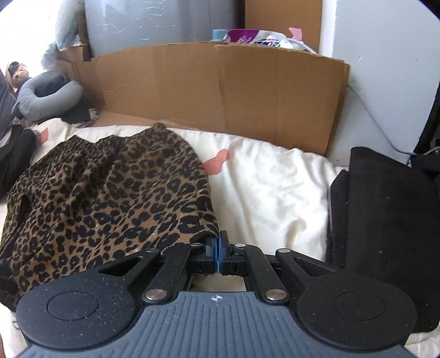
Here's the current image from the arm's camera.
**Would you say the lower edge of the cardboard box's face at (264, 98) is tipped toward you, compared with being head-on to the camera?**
nope

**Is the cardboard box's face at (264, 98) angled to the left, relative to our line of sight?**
yep

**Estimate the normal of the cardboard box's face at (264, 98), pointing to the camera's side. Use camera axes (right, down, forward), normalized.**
(-0.47, 0.71, -0.53)

